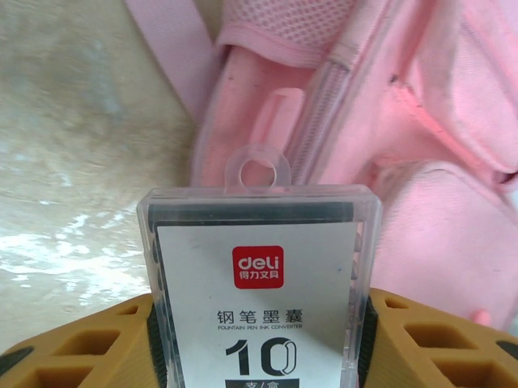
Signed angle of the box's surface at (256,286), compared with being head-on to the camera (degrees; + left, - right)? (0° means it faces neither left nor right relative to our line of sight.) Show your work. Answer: Normal (right, down, forward): (0.03, 0.32, -0.95)
Result: -1
